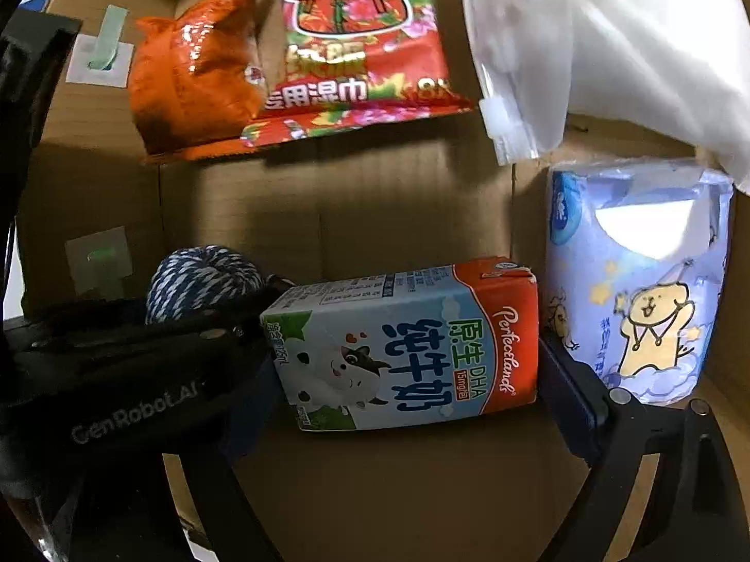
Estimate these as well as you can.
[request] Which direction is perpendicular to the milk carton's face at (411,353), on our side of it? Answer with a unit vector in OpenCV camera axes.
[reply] x=-0.13, y=0.33, z=-0.93
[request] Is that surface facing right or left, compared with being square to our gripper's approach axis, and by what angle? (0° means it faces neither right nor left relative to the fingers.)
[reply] 1° left.
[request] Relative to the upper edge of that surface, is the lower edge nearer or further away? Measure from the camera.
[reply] Further away.
